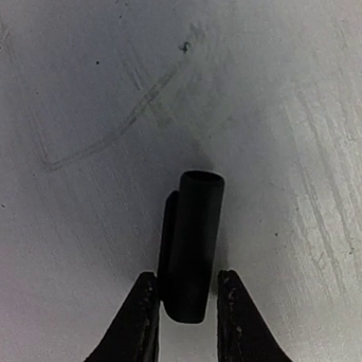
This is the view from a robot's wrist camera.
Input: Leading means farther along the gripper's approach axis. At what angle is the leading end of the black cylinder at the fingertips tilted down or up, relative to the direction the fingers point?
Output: Up by 66 degrees
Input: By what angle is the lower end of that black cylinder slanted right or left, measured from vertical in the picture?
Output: Left by 8 degrees
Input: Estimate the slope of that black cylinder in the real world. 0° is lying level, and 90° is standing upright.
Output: 3 degrees
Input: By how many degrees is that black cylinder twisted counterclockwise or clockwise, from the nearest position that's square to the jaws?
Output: Clockwise by 8 degrees
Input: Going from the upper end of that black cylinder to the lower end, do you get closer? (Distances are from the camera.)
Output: No
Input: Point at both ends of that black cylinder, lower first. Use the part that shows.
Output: [179, 322] and [199, 170]
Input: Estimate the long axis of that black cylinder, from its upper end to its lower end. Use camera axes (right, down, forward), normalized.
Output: (-0.11, 0.96, 0.24)
